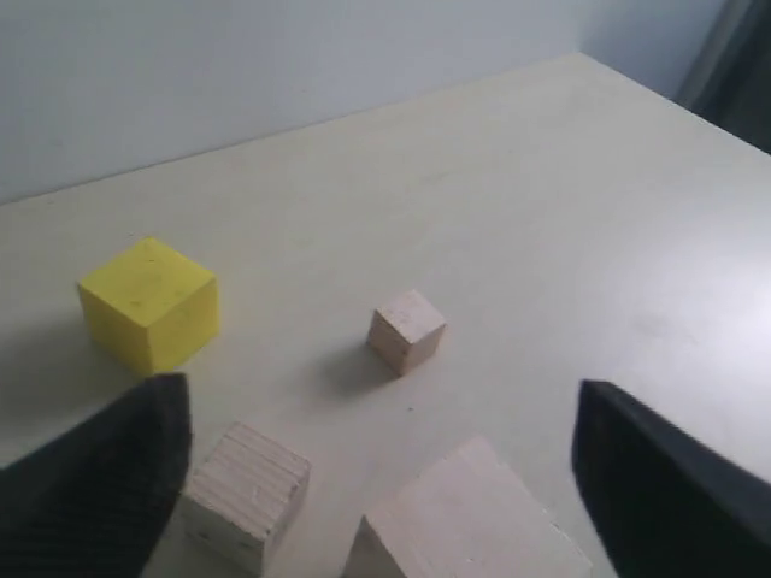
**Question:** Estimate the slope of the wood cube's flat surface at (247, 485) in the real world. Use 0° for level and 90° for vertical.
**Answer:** 2°

